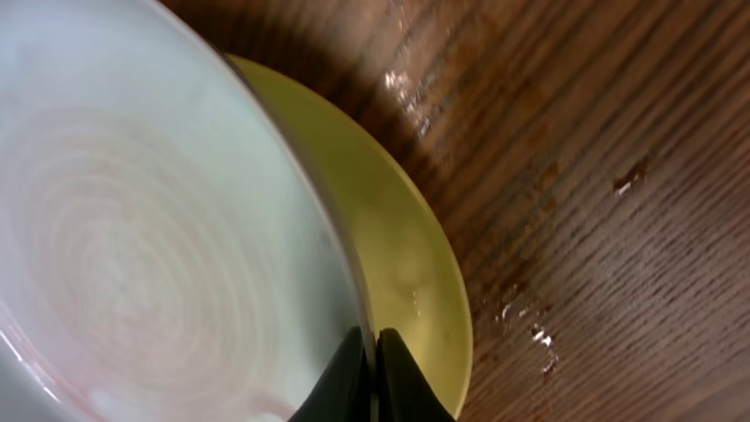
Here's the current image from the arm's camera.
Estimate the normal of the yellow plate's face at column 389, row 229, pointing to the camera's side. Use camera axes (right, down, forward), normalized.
(-0.10, 0.28, -0.95)
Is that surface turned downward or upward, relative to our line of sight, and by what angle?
19 deg downward.
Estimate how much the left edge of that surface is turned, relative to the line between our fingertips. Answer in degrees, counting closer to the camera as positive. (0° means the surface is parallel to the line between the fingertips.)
-6
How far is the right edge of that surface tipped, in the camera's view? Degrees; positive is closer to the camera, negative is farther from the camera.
4
